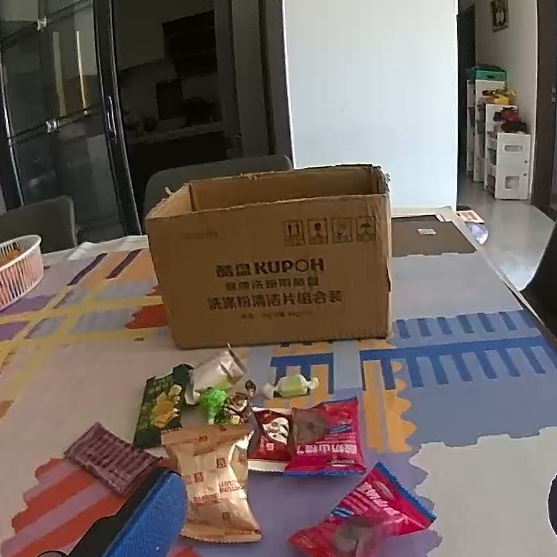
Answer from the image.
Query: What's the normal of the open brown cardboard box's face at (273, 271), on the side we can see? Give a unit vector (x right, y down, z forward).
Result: (-0.13, 0.45, -0.88)
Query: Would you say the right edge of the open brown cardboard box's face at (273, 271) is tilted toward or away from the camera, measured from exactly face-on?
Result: toward
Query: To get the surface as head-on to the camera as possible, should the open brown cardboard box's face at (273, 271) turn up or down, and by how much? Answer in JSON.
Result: {"turn": "up", "degrees": 26}
